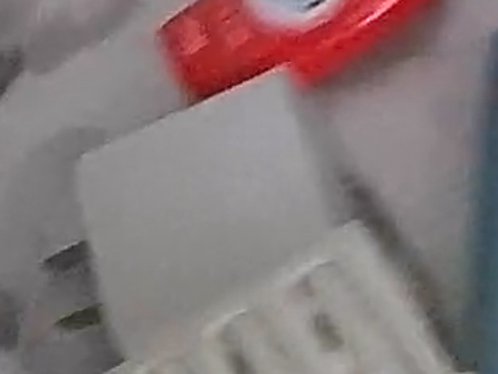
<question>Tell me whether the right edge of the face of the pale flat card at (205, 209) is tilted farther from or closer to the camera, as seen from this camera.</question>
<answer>closer</answer>
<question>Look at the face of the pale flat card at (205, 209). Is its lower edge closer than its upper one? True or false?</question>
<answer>true</answer>
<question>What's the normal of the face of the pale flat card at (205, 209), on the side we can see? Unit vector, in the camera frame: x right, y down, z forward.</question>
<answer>(-0.37, -0.30, -0.88)</answer>
